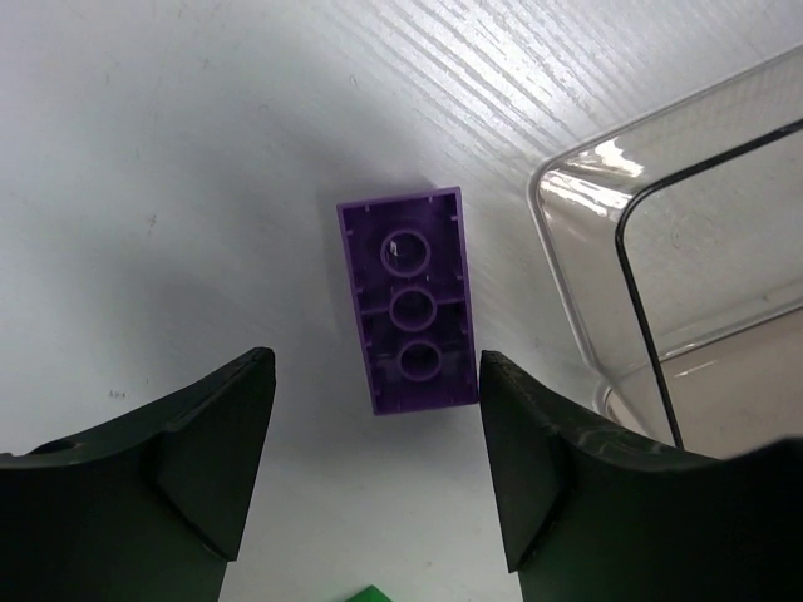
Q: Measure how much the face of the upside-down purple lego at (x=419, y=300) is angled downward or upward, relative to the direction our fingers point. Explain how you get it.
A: Normal (right, down, forward): x=0.01, y=0.25, z=-0.97
Fingers: x=0.00, y=-0.77, z=0.64
Result: upward by 36°
